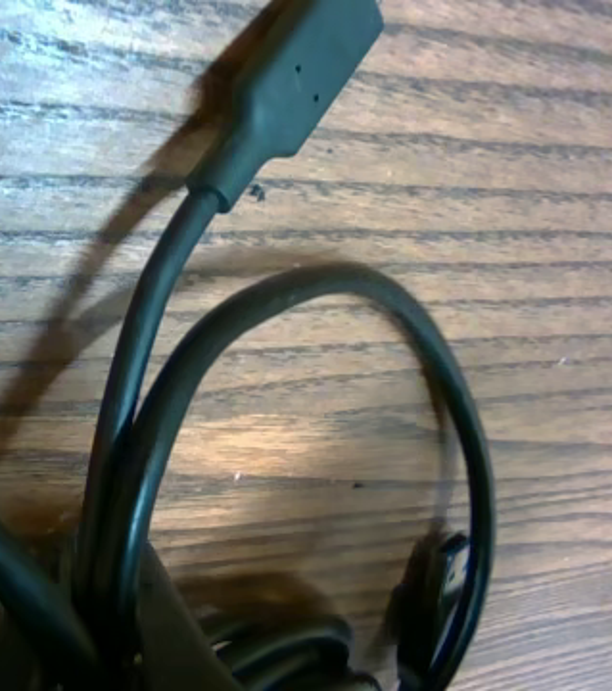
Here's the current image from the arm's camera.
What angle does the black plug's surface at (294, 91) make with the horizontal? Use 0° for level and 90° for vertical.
4 degrees
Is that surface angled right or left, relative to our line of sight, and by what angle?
Right by 41 degrees
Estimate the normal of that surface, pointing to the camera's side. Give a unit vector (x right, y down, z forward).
(0.67, 0.34, -0.67)
